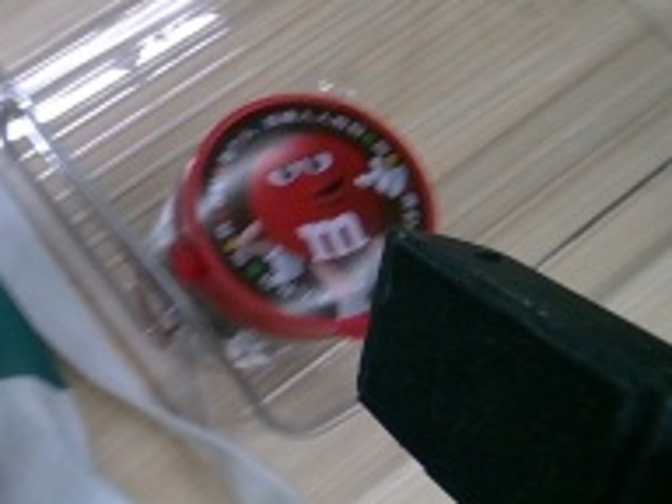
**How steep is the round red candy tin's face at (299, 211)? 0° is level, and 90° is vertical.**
4 degrees

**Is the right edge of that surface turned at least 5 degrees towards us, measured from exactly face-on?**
No

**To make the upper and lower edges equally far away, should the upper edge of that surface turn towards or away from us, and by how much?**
Turn it 23 degrees towards us

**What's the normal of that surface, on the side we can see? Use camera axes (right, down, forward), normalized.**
x=0.33, y=-0.33, z=-0.88

